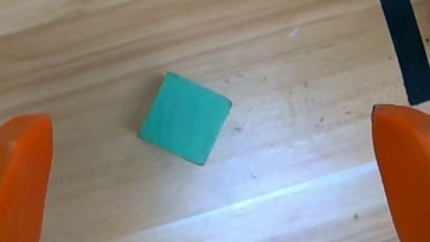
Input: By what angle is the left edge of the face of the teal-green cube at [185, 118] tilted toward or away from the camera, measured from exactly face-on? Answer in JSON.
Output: {"direction": "toward", "degrees": 4}
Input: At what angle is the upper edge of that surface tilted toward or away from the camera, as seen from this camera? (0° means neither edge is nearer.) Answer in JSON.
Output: {"direction": "away", "degrees": 1}
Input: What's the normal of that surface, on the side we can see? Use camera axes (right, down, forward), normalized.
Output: [0.12, -0.01, -0.99]
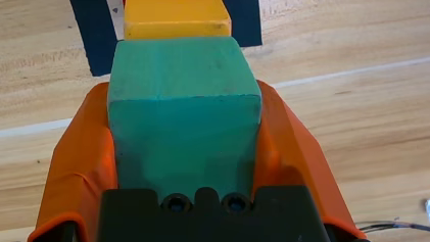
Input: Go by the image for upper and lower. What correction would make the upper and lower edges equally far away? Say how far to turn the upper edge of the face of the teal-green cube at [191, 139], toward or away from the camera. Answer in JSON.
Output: {"turn": "away", "degrees": 34}
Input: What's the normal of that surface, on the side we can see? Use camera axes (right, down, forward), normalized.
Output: [0.14, 0.52, -0.84]
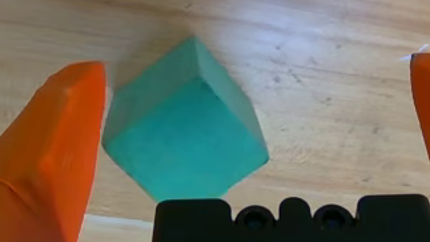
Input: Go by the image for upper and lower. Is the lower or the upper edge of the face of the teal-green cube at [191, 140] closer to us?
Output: the upper edge
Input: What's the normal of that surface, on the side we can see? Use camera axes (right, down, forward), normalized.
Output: [0.08, 0.45, -0.89]
